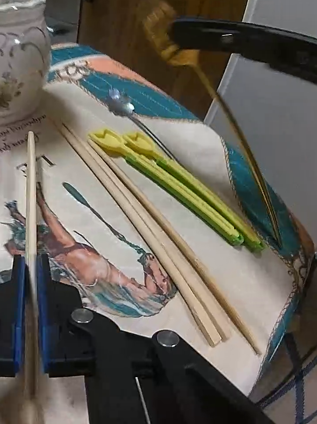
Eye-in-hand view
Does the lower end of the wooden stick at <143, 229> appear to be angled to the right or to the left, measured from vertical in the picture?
Right
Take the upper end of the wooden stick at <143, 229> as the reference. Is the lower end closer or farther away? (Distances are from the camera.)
Closer
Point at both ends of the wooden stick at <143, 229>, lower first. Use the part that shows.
<217, 344> and <56, 120>
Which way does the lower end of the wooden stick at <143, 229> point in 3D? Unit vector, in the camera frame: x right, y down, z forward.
(0.61, 0.74, -0.28)
